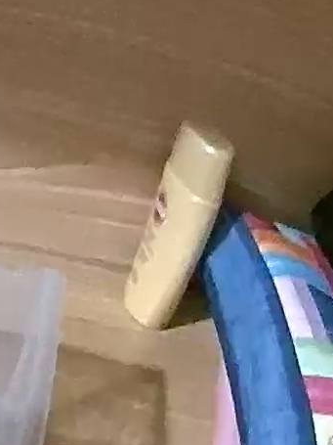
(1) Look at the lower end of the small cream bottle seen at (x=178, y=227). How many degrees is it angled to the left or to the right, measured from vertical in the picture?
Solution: 20 degrees to the left
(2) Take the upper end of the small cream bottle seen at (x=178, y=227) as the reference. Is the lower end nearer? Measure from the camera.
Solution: no
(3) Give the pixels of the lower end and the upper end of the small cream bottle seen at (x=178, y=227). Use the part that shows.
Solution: (x=139, y=322) and (x=211, y=129)
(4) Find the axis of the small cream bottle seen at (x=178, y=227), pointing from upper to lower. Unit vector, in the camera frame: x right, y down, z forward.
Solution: (-0.33, 0.82, 0.46)
